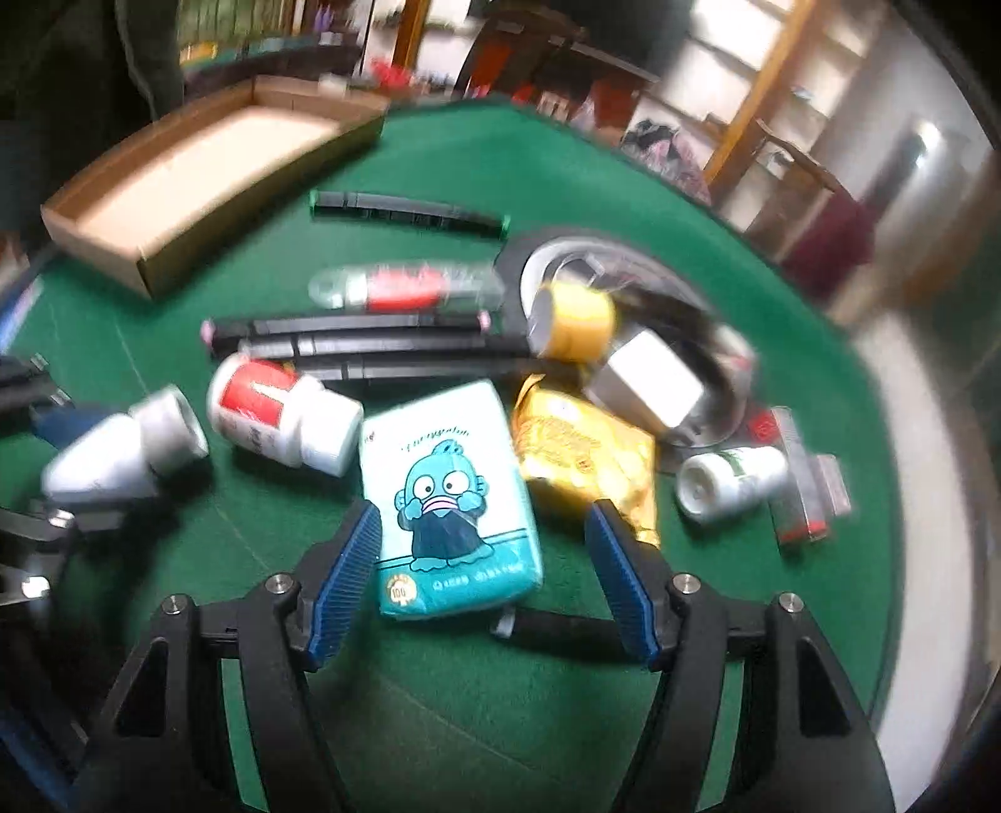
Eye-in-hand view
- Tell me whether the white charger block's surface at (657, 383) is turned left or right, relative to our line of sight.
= right
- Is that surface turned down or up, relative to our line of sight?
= up
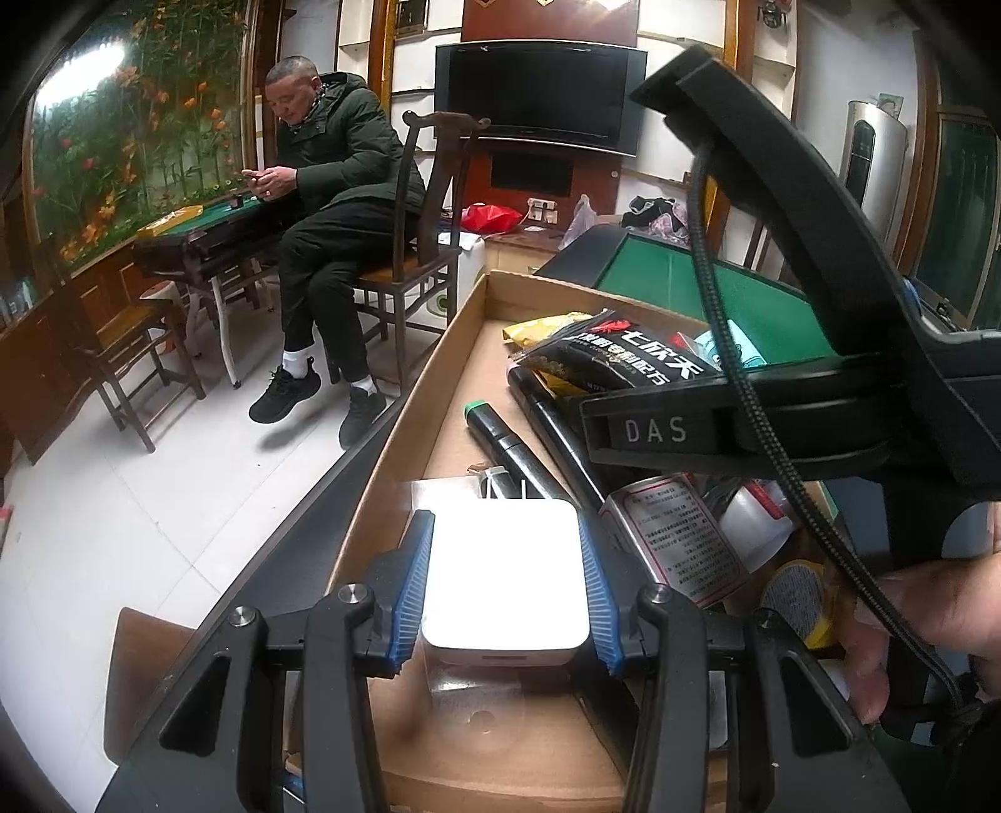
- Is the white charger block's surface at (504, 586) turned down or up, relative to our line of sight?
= up
